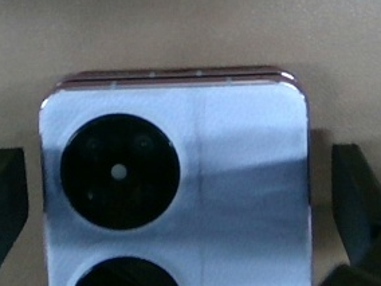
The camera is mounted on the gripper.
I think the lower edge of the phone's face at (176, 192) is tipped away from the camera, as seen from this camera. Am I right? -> yes
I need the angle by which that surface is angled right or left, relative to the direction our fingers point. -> 2° right
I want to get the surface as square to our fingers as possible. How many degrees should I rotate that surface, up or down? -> turn it 5° down
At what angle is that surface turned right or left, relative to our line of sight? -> 2° left
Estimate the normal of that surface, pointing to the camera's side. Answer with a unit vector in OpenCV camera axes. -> [-0.01, 0.34, -0.94]
